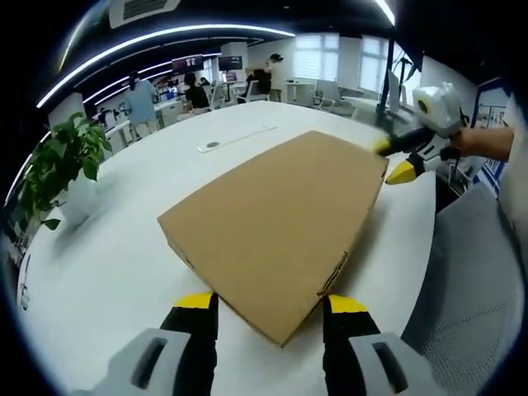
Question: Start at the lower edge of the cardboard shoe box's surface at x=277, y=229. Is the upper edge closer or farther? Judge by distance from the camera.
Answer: Farther

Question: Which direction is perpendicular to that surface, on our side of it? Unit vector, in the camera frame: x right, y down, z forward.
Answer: x=-0.03, y=-0.75, z=-0.67

